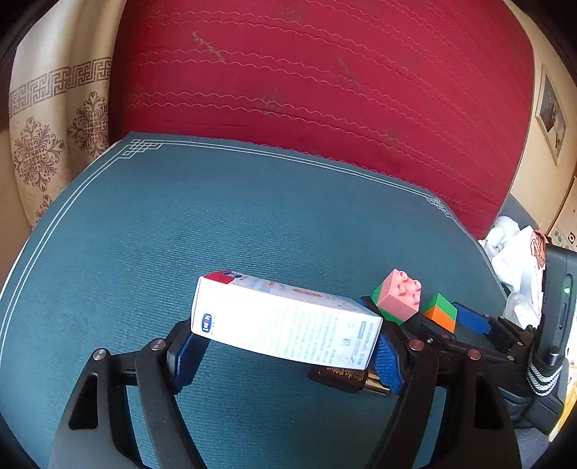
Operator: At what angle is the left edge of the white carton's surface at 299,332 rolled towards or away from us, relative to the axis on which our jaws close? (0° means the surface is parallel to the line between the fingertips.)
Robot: 0 degrees.
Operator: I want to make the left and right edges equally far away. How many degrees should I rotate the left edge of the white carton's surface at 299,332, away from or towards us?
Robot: Turn it away from us by 5 degrees.
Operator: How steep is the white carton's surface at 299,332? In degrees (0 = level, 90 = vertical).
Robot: 43 degrees.
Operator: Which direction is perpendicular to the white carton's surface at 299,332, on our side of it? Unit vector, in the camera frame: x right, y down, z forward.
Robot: x=0.03, y=-0.13, z=-0.99
